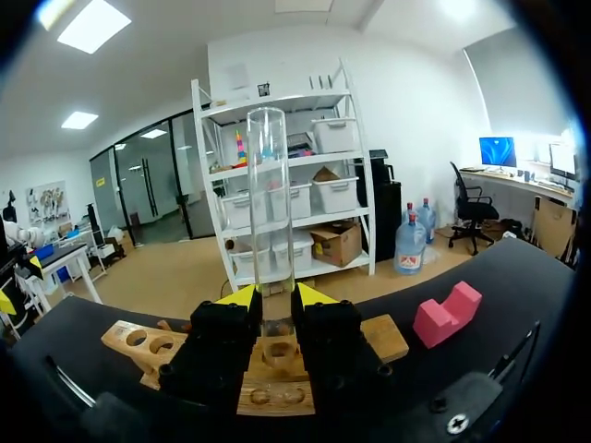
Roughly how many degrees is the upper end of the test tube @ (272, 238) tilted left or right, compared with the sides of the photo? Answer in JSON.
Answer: {"direction": "left", "degrees": 3}
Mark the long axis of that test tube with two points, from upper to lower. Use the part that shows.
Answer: (268, 107) and (280, 368)
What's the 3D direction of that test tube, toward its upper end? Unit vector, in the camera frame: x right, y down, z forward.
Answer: x=-0.06, y=-0.99, z=0.08
